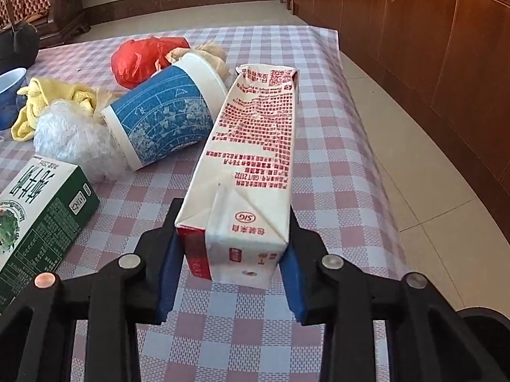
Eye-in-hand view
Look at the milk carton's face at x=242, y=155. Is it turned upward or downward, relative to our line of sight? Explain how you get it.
Normal (right, down, forward): (-0.02, -0.67, -0.74)
Result: Upward
